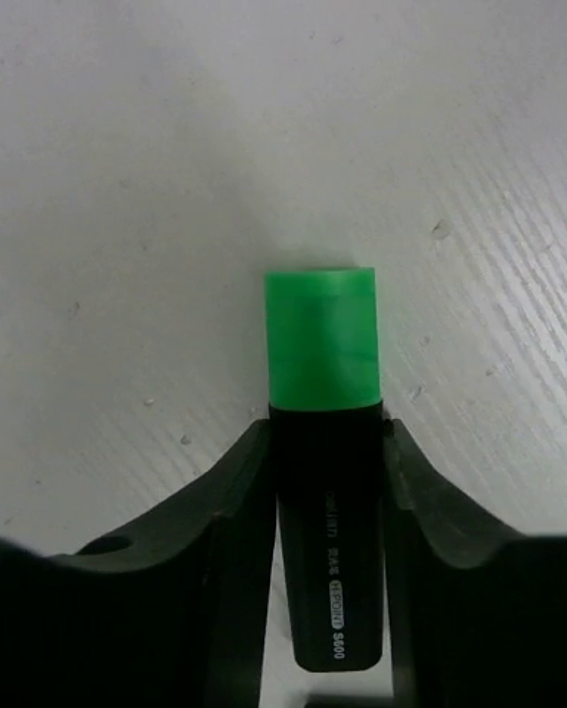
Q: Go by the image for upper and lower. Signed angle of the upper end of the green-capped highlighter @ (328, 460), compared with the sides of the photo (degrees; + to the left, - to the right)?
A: 3
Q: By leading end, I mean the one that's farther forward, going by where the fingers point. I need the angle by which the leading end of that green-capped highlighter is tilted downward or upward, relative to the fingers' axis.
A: up by 42 degrees
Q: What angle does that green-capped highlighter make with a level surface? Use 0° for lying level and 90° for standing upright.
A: 7 degrees
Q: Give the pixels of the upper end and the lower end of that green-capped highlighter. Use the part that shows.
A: (317, 270) and (340, 671)
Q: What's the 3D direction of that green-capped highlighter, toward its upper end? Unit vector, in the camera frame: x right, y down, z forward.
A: x=-0.06, y=-1.00, z=-0.03
